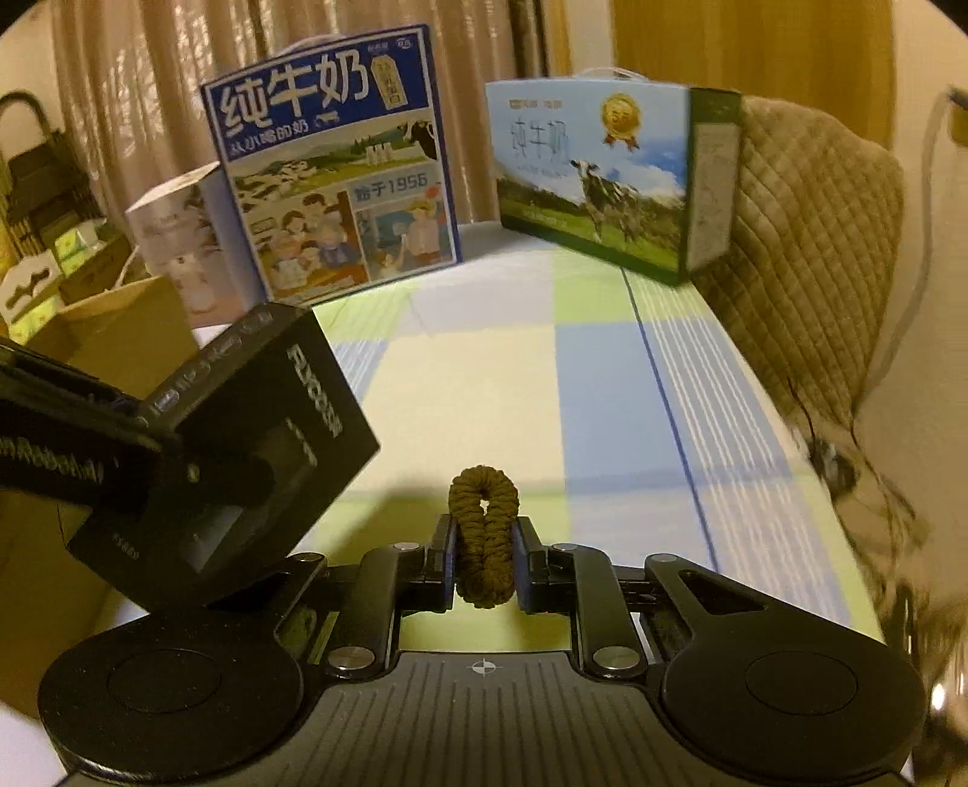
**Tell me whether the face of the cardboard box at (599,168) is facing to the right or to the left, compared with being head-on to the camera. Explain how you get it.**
Normal (right, down, forward): (-0.78, 0.46, -0.42)
Result: left

